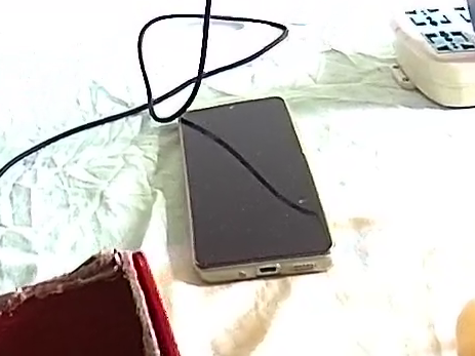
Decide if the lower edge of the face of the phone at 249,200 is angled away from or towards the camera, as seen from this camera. Towards
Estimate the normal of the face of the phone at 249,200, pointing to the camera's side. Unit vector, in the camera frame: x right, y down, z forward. (-0.19, -0.83, -0.53)
